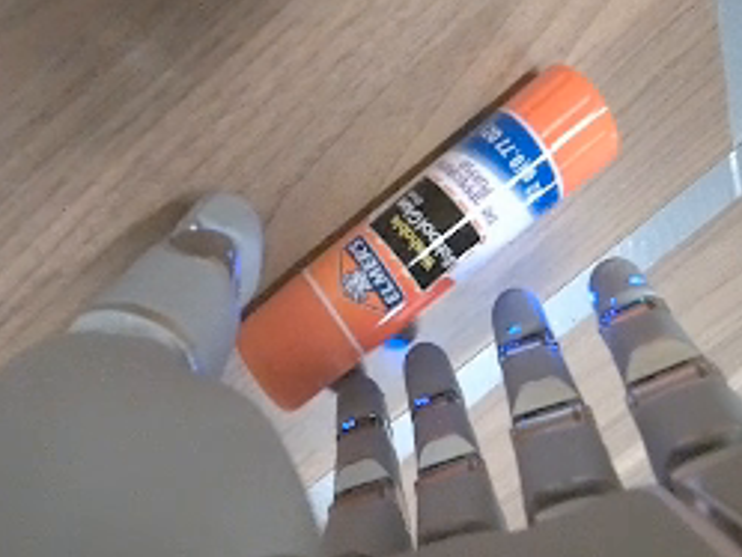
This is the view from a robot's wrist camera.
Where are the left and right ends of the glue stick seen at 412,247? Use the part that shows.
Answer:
254,378 and 599,93
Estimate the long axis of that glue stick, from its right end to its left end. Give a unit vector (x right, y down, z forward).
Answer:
[-0.79, 0.60, -0.06]
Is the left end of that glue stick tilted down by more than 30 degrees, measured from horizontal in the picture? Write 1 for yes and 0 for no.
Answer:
1
